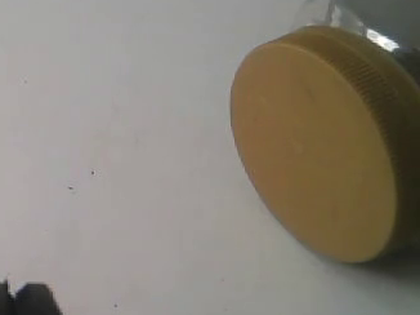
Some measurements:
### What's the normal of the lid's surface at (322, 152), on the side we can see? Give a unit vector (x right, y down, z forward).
(-0.81, 0.30, -0.50)

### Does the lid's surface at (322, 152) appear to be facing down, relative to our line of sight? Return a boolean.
true

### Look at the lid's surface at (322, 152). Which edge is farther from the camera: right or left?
left

